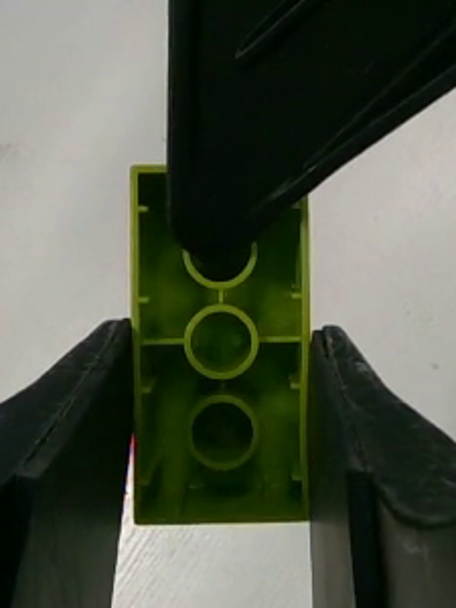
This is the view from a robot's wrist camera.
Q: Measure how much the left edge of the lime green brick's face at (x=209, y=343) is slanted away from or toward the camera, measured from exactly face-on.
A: away by 4 degrees
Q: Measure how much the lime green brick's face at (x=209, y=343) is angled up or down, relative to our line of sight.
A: down by 6 degrees
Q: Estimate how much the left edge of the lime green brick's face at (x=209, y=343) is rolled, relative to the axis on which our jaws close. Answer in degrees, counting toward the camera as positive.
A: -2
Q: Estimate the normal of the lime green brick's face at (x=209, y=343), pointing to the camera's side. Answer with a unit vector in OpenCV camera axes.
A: (-0.05, 0.06, -1.00)
